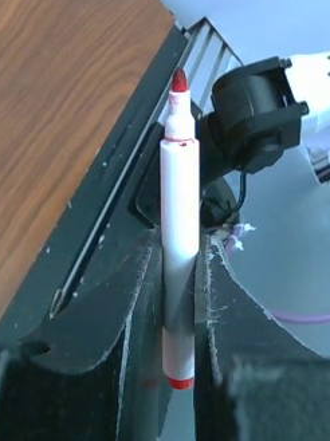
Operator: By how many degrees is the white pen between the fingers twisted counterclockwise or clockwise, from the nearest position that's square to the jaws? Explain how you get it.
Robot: Ends: upper (181, 70); lower (178, 389)
Axis, lower to upper (right, down, forward): [0.00, -0.94, -0.34]
Fingers: [0.05, -0.82, 0.57]
Result: 1° clockwise
